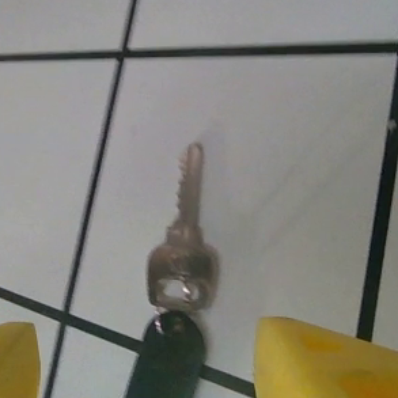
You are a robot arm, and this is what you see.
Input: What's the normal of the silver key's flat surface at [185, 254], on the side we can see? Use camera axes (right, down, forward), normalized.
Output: (-0.52, -0.19, -0.83)
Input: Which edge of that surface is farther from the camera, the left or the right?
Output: the left edge
